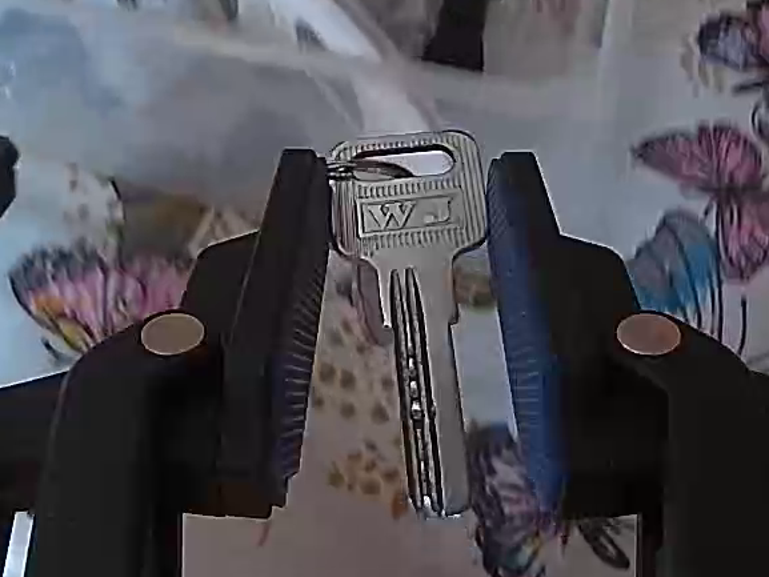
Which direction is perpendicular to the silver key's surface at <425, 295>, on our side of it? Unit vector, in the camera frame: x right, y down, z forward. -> [-0.03, -0.31, -0.95]
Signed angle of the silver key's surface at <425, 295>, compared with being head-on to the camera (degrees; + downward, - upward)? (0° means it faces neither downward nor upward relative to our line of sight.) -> -17
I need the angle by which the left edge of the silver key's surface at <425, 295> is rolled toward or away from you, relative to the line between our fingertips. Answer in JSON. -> {"direction": "away", "degrees": 1}
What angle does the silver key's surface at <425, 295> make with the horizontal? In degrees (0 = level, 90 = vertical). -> 14°
